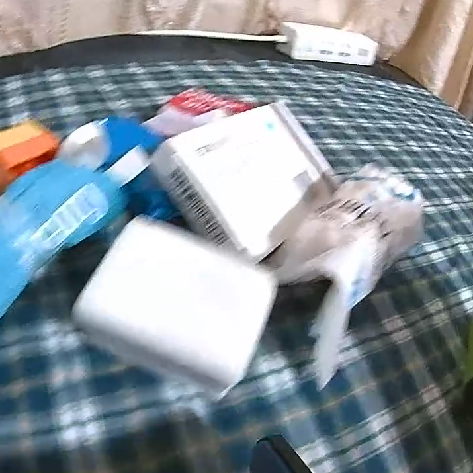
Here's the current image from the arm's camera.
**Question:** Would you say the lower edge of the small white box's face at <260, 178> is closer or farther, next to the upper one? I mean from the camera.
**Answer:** closer

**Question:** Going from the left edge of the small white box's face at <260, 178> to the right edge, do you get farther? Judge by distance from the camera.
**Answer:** yes

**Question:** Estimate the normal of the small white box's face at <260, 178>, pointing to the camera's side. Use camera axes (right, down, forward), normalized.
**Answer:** x=0.60, y=-0.41, z=-0.69

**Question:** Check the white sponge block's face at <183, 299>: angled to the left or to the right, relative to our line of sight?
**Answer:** right

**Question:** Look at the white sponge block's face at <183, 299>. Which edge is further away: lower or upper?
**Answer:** upper

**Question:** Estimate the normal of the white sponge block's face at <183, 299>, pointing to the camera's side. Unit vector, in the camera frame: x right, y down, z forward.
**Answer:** x=0.24, y=-0.60, z=-0.77

